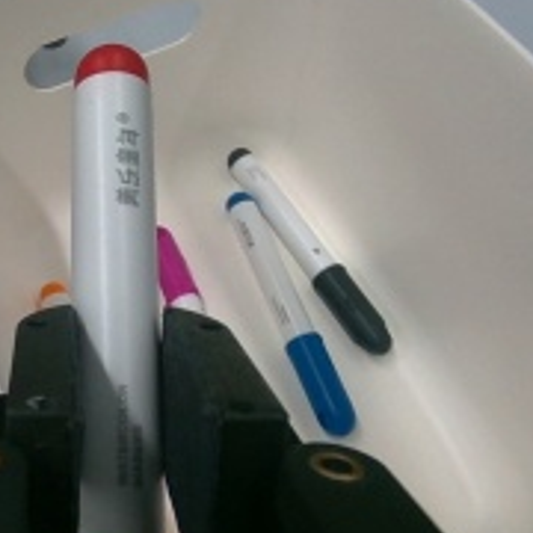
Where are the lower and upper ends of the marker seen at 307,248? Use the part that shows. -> 384,352 and 234,150
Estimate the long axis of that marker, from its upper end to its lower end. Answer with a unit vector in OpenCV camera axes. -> x=0.51, y=0.76, z=-0.40
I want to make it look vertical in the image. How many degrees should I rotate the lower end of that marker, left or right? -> turn it 37° left
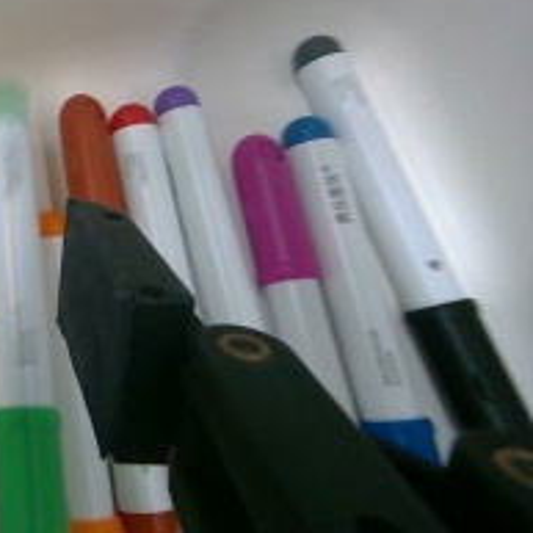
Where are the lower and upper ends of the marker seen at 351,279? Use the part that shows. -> 403,462 and 305,117
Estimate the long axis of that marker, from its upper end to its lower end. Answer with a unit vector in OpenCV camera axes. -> x=0.19, y=0.97, z=-0.11
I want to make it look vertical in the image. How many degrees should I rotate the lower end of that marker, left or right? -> turn it 16° left
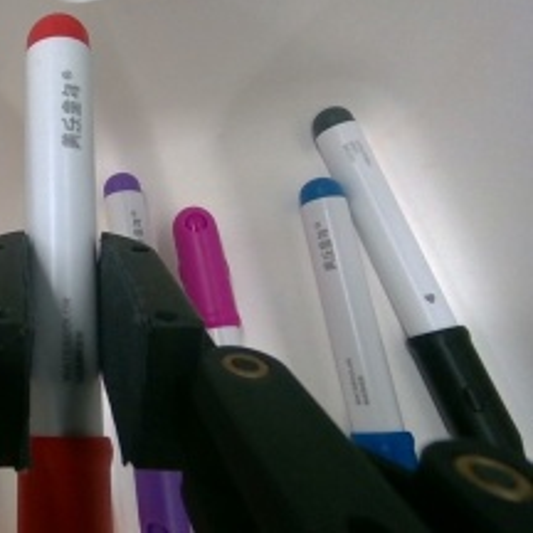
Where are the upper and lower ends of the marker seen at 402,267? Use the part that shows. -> 327,109 and 493,455
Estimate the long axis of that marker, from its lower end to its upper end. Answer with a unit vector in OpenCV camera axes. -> x=-0.32, y=-0.93, z=0.17
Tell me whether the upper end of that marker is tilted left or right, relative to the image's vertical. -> left
